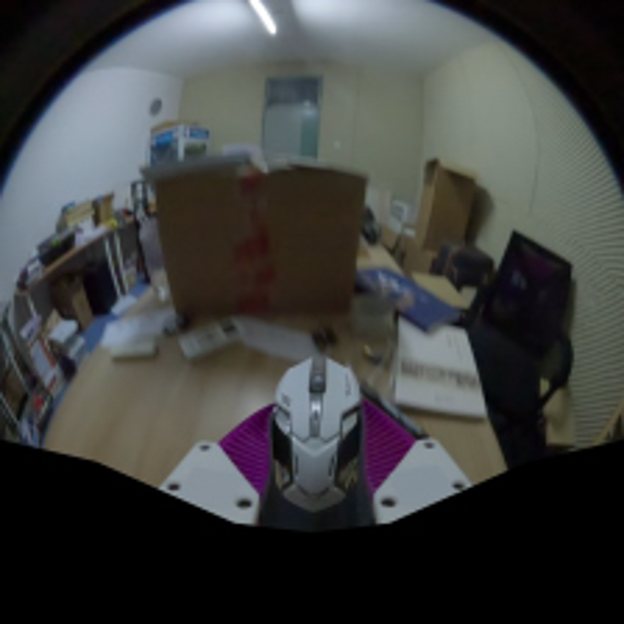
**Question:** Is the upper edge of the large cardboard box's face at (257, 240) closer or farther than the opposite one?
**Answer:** closer

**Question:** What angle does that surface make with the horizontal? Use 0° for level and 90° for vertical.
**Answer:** 90 degrees

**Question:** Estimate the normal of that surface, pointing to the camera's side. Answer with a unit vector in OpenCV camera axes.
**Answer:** [0.11, 0.55, -0.83]

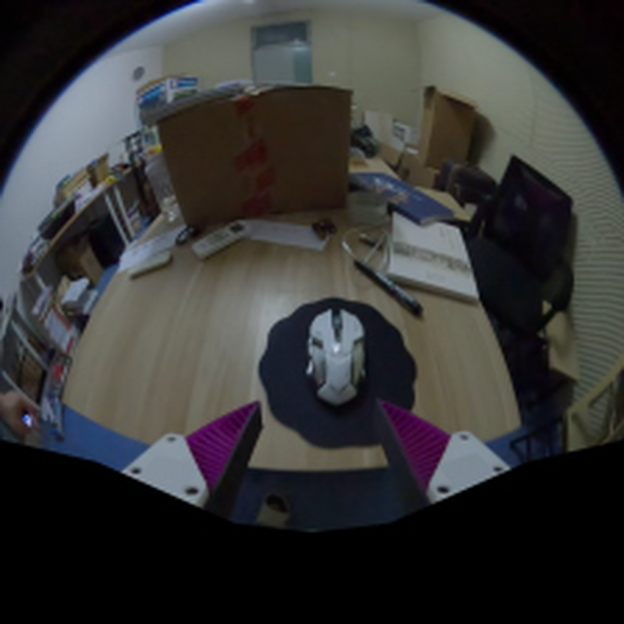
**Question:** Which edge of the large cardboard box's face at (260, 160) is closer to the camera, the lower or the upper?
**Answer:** upper

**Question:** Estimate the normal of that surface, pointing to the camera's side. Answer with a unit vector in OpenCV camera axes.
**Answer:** [0.12, 0.78, -0.62]

